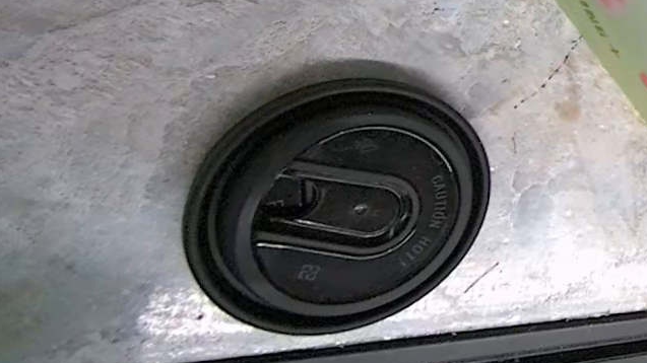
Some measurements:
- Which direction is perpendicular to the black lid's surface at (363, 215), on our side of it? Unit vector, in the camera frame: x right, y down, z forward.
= x=0.14, y=0.18, z=-0.97
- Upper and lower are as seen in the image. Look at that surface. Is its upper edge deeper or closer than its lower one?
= Closer.
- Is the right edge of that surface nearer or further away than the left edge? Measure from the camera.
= Further away.
